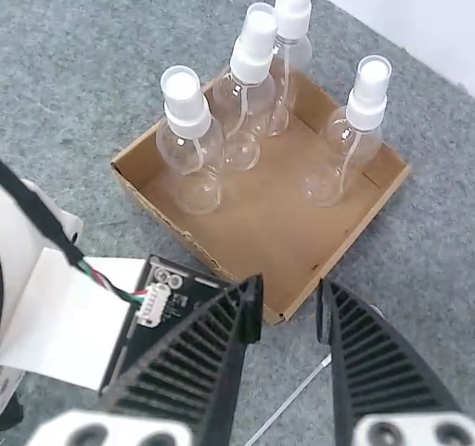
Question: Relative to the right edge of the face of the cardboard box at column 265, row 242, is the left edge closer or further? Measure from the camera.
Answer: Closer.

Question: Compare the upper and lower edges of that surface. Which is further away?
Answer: The upper edge.

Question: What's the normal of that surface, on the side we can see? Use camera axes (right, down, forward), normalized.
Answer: [0.12, -0.50, -0.86]

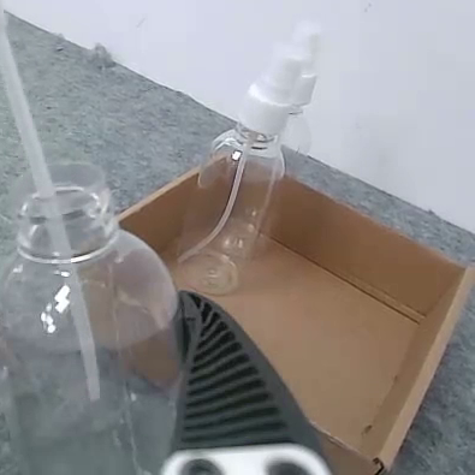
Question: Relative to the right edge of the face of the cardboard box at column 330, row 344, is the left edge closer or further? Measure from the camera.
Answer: Closer.

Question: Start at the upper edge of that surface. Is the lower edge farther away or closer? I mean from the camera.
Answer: Closer.

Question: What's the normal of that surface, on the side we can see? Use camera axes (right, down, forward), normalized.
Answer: [0.23, -0.74, -0.63]

